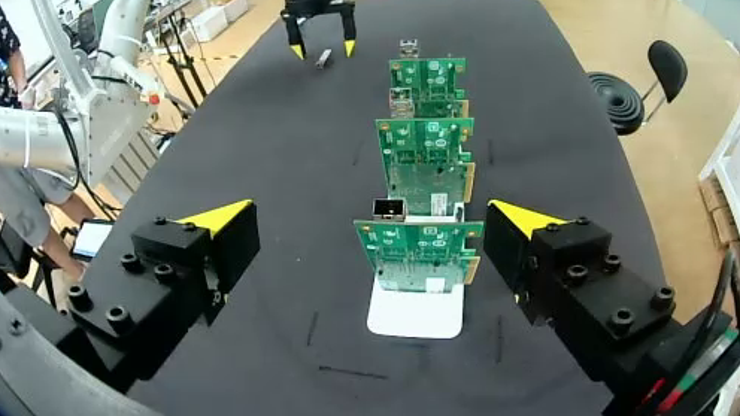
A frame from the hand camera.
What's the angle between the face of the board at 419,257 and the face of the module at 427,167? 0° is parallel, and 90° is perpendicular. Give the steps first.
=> Normal (right, down, forward): x=-0.17, y=0.85, z=-0.50
Other normal: x=-0.20, y=0.84, z=-0.51
Result: 2°.
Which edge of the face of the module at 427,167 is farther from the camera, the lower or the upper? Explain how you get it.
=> Normal (right, down, forward): x=-0.20, y=0.84, z=-0.51
Result: Lower.
